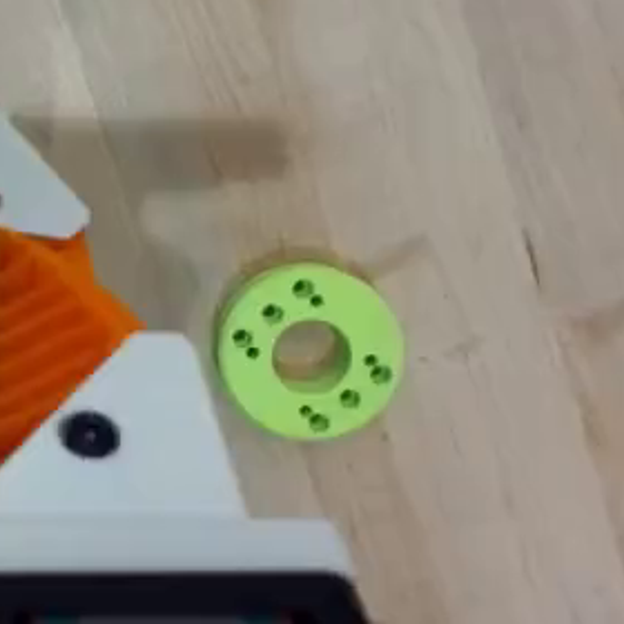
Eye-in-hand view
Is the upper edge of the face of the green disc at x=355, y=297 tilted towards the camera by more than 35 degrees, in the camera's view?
No
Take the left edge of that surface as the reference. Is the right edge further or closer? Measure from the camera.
Further
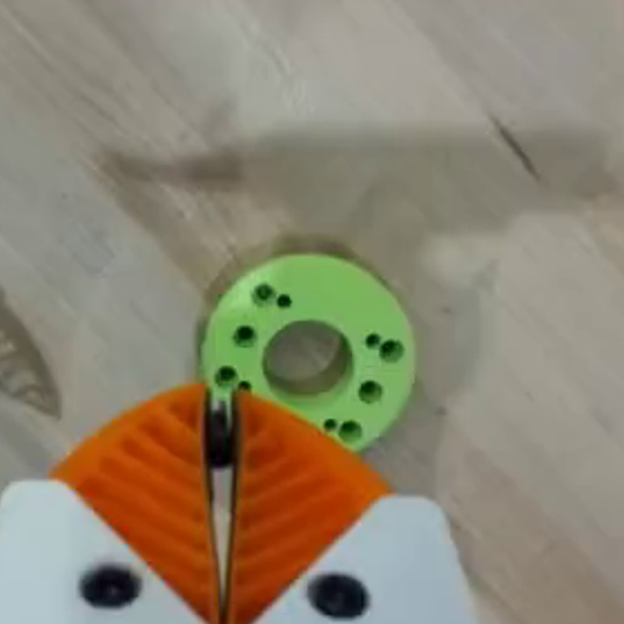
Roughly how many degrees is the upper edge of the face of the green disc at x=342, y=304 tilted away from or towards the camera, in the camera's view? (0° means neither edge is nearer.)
12 degrees towards
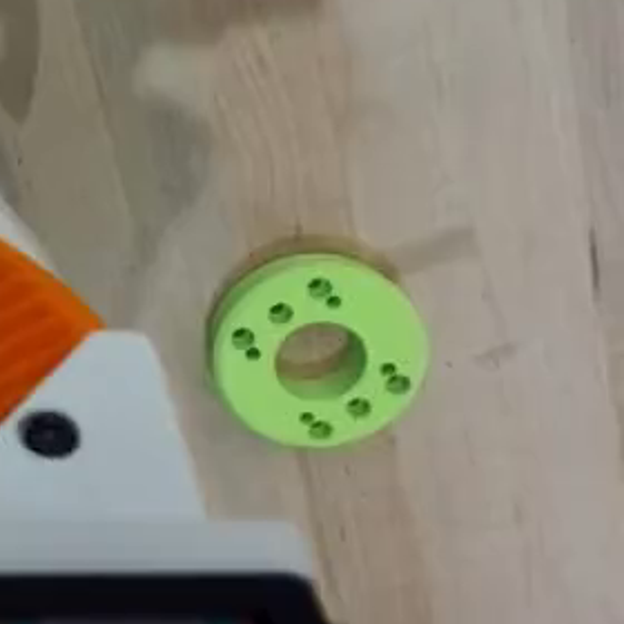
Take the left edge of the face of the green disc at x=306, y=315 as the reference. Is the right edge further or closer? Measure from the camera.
Further
